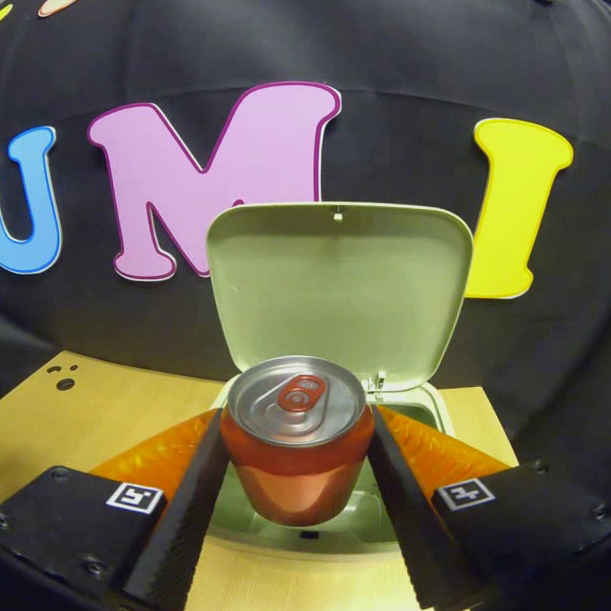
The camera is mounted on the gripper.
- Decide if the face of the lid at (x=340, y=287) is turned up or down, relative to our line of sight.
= down
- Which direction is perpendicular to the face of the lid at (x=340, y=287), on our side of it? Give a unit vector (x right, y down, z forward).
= [-0.16, 0.57, -0.80]
